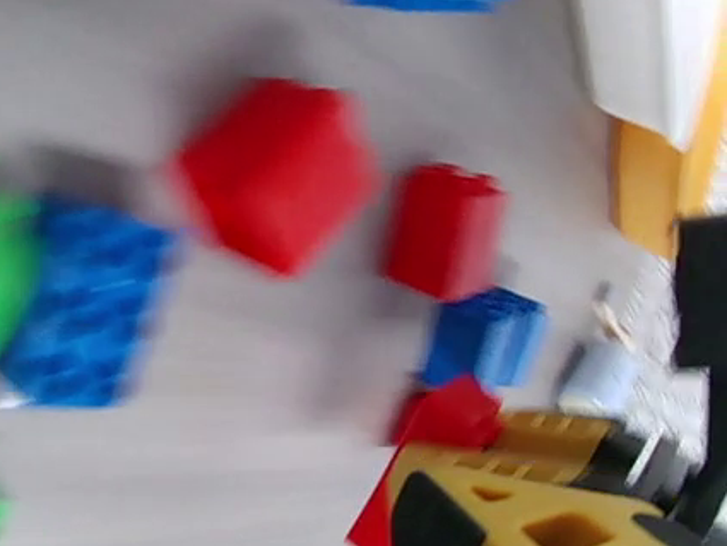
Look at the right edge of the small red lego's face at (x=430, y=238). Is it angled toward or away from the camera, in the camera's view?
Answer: Toward
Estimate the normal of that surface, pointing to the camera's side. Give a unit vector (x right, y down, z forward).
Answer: (-0.62, 0.05, -0.78)
